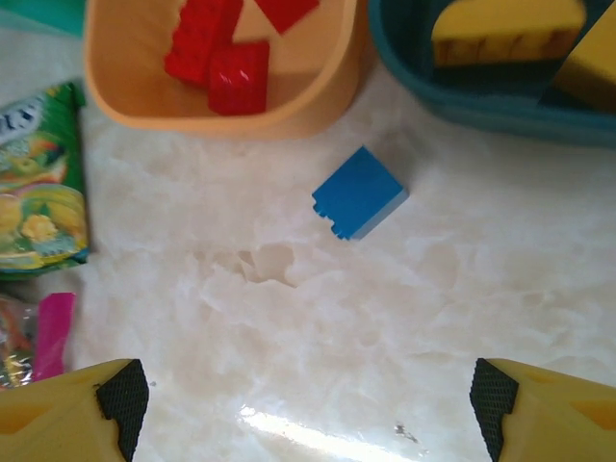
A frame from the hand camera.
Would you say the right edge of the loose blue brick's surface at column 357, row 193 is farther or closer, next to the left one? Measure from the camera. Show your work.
Normal (right, down, forward): (-0.33, -0.04, -0.94)
Result: Closer
